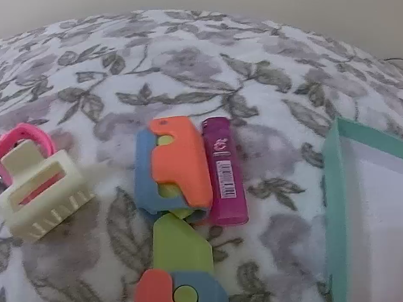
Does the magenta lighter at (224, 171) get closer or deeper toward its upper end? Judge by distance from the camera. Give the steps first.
Ends: upper (214, 117); lower (233, 225)
Axis, lower to upper (right, down, forward): (-0.09, -0.75, 0.66)
Result: Deeper.

